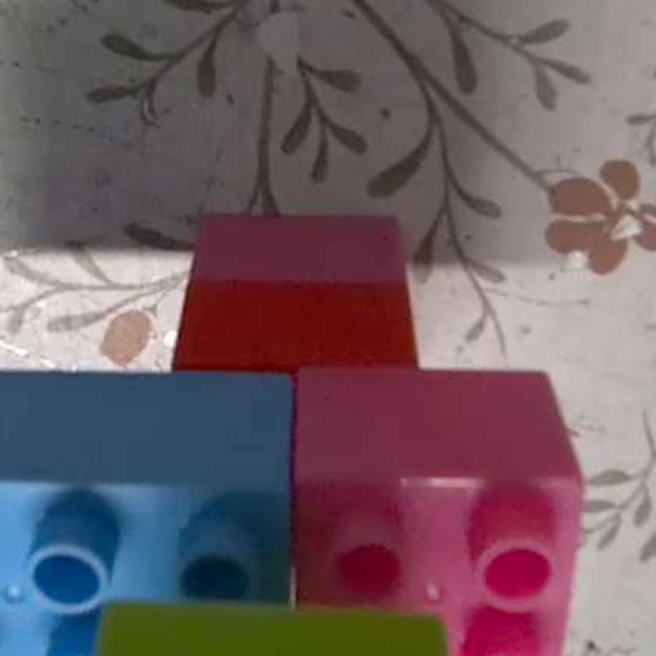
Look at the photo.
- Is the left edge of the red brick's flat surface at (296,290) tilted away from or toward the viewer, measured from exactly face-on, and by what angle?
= 3° away.
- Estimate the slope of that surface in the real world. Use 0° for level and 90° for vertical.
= 88°.
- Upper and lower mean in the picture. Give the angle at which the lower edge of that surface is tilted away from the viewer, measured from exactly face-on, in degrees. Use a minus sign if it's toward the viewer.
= -57
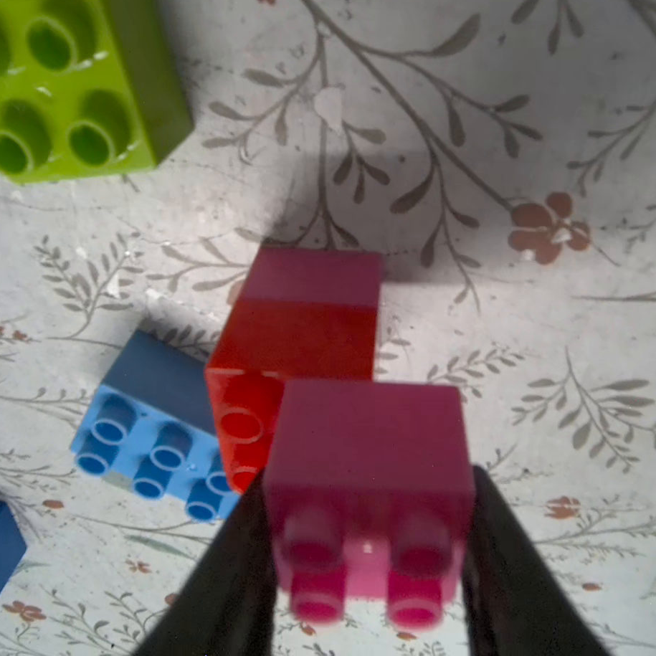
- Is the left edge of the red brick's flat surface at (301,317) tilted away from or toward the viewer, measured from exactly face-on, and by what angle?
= 4° away.
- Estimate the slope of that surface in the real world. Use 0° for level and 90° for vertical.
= 83°.
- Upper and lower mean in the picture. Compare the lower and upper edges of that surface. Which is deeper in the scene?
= Upper.
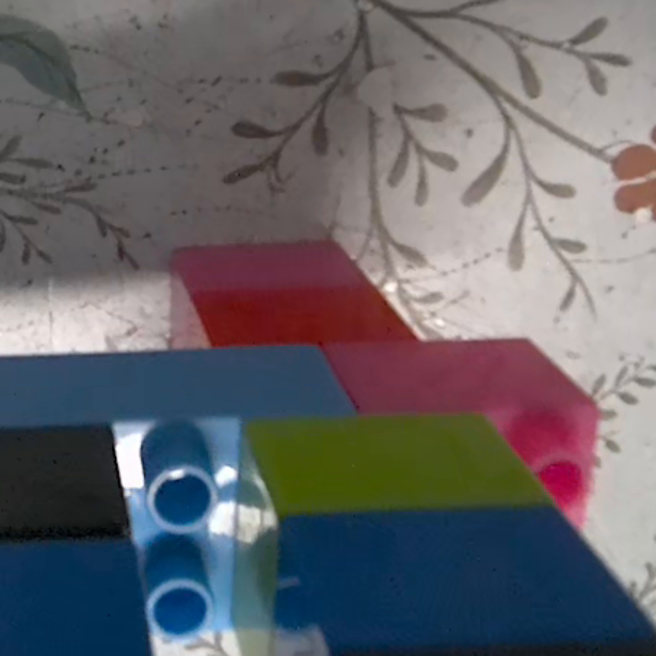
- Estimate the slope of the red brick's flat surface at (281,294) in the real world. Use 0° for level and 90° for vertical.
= 89°.
